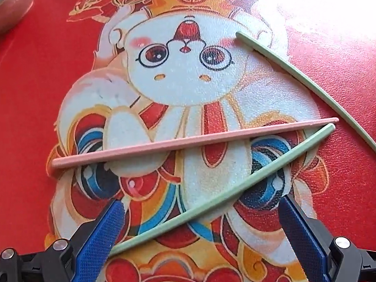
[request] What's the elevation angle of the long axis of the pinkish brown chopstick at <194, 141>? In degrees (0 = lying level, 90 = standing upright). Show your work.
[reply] Ends: right <338, 120>; left <50, 164>
Axis, left to right (right, down, forward): (0.99, -0.15, 0.01)
Up: (-0.05, -0.35, -0.94)
Result: 0°.
